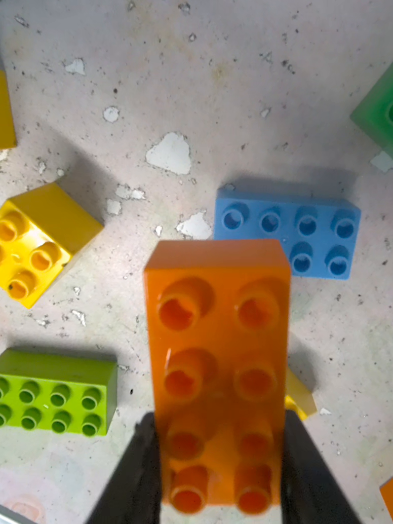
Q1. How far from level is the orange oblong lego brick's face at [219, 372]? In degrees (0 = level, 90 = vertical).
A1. 3°

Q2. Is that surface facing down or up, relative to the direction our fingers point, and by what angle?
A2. 11° up

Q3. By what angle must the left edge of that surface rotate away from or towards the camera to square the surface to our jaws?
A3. turn it 2° away from the camera

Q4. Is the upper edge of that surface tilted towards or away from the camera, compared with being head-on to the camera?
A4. towards the camera

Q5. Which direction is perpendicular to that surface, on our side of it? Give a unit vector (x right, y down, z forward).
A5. [-0.02, 0.34, -0.94]

